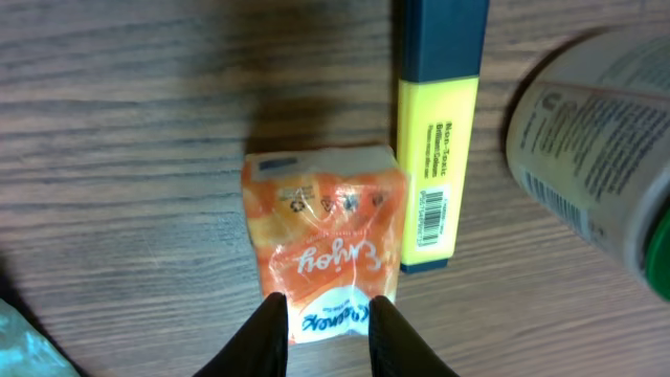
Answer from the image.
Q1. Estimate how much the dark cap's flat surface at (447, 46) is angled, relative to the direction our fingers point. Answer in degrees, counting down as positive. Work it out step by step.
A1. Normal (right, down, forward): (0.16, 0.47, -0.87)
Fingers: (0.00, -0.42, 0.91)
Result: 4

